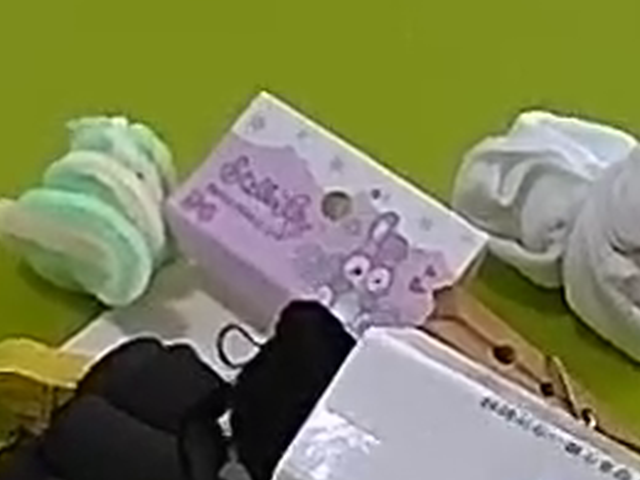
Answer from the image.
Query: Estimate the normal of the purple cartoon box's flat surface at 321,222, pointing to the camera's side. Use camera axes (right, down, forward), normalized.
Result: [-0.19, -0.38, -0.90]
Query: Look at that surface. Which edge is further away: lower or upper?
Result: the upper edge
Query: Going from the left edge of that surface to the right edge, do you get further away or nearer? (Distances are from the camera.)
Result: nearer
